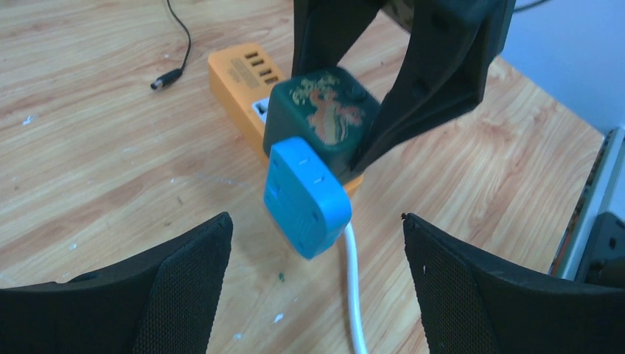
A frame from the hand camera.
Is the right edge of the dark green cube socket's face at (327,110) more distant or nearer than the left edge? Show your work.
Normal (right, down, forward): [0.20, -0.51, -0.84]
Result: more distant
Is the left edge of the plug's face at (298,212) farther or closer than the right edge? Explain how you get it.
Normal (right, down, forward): [-0.76, 0.37, -0.53]
Result: farther
